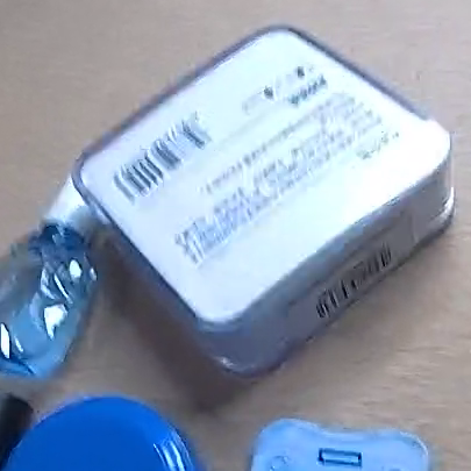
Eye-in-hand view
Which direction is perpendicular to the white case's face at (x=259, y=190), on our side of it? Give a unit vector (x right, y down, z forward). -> x=-0.27, y=-0.54, z=-0.80
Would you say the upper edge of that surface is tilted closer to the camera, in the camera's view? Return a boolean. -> False
